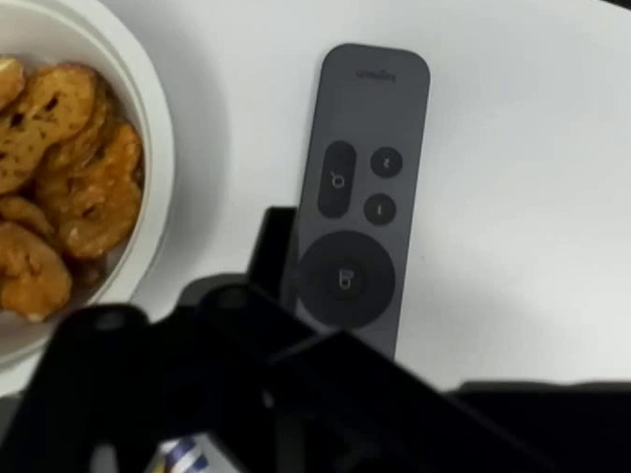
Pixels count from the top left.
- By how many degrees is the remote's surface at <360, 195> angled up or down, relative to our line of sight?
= 6 degrees up.
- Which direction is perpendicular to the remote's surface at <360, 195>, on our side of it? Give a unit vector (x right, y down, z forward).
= [-0.05, -0.05, -1.00]
